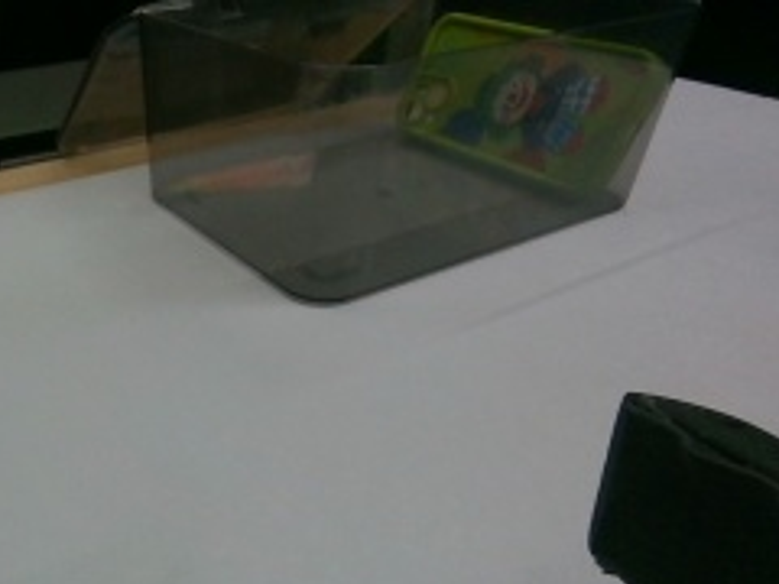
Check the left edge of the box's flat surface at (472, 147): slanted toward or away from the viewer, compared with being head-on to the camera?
Toward the viewer
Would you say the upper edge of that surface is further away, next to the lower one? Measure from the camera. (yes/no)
No
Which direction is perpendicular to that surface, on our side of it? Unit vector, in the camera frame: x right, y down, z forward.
x=0.68, y=0.43, z=-0.59
